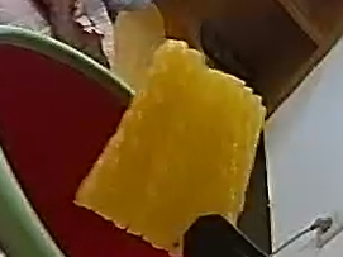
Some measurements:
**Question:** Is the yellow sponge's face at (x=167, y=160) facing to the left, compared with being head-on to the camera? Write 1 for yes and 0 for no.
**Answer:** 0

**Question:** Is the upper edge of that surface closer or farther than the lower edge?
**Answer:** Closer.

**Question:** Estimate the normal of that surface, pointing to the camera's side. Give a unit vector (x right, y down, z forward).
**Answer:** (0.63, 0.37, -0.68)

